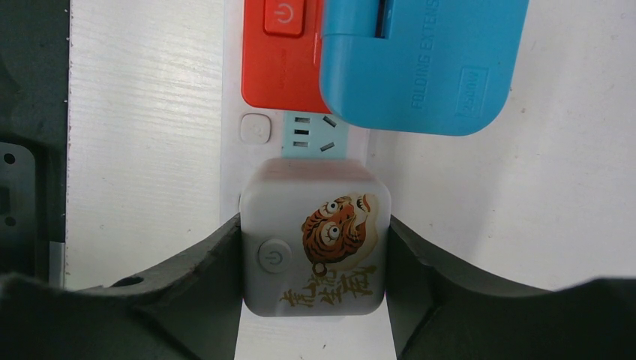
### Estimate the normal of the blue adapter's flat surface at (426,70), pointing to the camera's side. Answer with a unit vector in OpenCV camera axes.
(0.03, 0.20, -0.98)

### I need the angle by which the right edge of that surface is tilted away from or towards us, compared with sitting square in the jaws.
away from us by 2 degrees

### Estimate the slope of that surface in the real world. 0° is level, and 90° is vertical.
2 degrees

